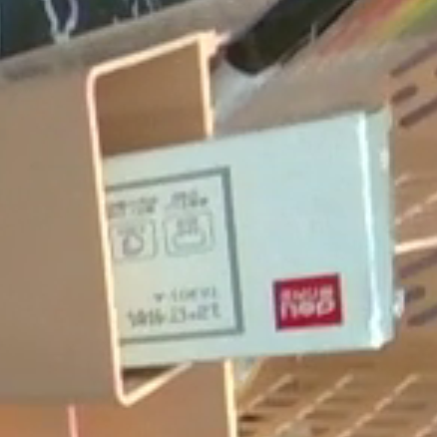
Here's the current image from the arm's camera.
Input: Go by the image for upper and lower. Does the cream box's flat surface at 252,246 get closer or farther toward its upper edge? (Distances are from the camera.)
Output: closer
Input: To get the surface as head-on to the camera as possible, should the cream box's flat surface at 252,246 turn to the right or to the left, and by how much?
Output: turn it right by 4 degrees
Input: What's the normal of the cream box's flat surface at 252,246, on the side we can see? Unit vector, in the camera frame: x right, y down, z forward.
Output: x=-0.09, y=0.13, z=-0.99
